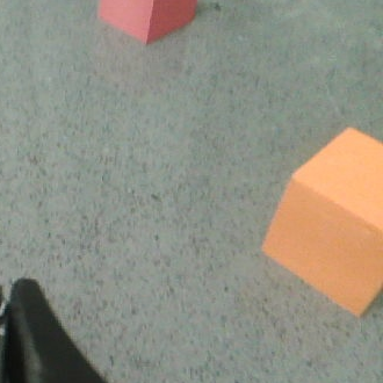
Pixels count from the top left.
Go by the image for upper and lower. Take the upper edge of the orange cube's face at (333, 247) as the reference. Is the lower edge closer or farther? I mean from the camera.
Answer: Farther
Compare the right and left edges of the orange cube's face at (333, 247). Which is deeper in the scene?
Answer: Left
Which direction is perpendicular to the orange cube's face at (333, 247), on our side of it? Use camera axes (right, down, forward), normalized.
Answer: (-0.60, 0.46, -0.65)
